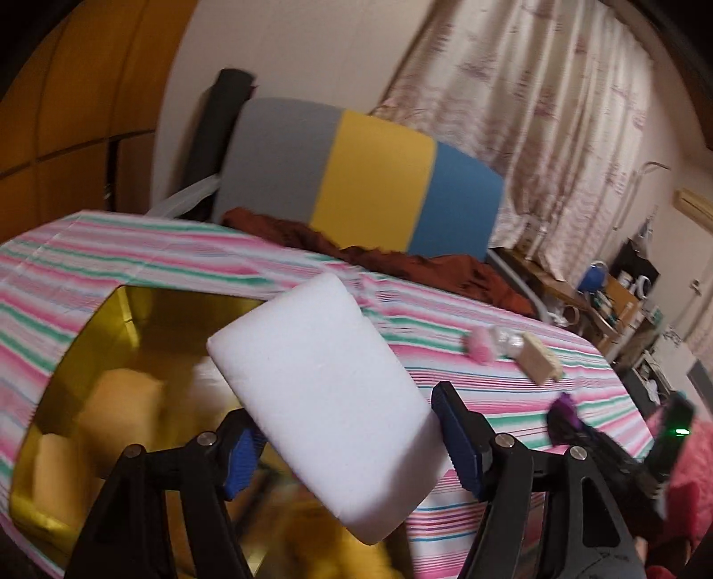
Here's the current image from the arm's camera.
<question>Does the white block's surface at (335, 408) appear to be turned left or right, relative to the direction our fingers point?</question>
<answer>Right.</answer>
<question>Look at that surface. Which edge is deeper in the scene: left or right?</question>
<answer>The right edge.</answer>
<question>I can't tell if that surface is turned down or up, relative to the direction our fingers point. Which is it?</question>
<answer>Up.</answer>
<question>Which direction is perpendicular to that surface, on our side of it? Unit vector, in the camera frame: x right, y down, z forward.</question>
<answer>(0.36, -0.39, -0.85)</answer>
